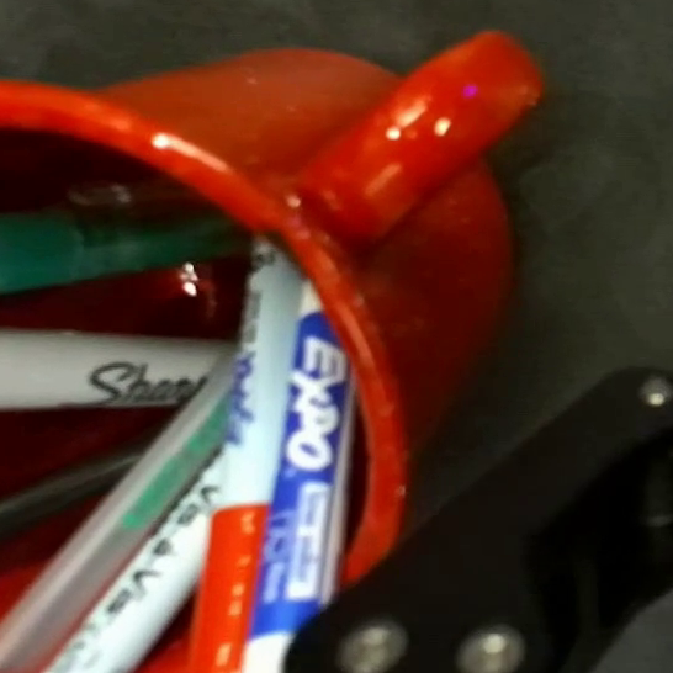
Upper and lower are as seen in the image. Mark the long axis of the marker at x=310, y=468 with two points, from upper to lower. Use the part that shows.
x=330, y=286 and x=287, y=671
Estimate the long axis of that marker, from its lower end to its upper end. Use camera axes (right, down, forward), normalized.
(0.07, -0.88, 0.47)
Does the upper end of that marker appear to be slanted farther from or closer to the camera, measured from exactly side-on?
farther
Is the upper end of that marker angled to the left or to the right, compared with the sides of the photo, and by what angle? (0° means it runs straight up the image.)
6 degrees right
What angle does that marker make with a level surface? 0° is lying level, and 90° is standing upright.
50 degrees
